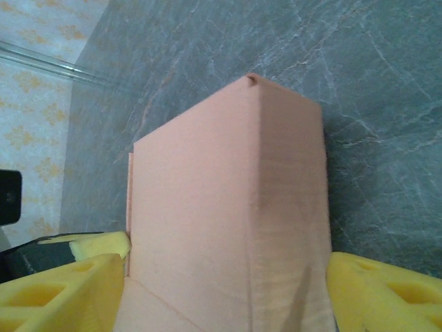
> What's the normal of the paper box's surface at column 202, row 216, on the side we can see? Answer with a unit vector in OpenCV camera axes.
[-0.82, -0.07, -0.56]
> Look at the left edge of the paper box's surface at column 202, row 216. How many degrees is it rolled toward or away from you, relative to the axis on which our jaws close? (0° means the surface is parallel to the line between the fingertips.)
55° away
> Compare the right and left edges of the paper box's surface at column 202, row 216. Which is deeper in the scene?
left
